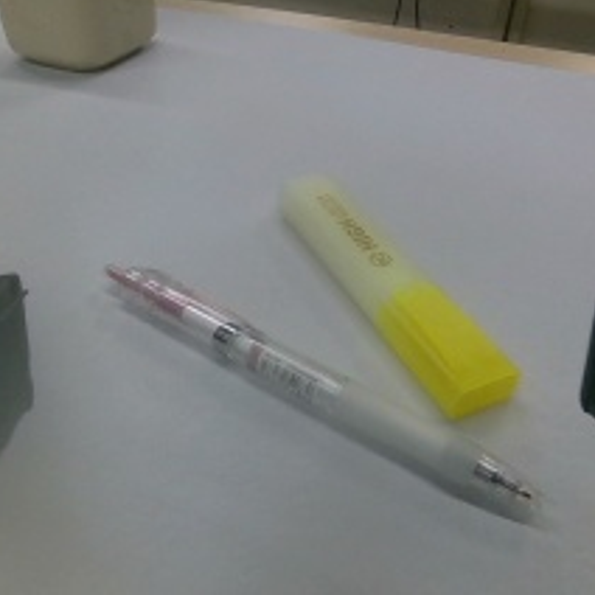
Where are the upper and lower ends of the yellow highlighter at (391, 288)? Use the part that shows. (293, 181) and (499, 405)
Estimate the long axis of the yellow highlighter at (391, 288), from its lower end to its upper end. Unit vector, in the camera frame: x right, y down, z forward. [-0.44, -0.61, 0.67]
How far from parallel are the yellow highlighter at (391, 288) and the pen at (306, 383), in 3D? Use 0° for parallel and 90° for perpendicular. 30 degrees
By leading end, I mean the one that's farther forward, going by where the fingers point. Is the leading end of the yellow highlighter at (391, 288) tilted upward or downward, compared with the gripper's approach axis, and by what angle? upward by 19 degrees
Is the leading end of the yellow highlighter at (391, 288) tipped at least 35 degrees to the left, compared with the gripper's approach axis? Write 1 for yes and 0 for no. 0
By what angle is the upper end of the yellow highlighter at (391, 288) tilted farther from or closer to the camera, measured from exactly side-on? farther from the camera by 39 degrees
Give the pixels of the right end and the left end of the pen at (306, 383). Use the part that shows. (533, 515) and (108, 267)
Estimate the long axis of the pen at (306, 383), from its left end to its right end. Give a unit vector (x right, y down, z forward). [0.83, 0.42, -0.38]
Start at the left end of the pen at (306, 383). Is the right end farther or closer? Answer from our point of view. closer
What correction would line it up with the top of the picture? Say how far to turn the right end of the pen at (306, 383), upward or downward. turn it upward by 30 degrees
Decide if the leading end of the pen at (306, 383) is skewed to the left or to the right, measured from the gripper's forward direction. to the left
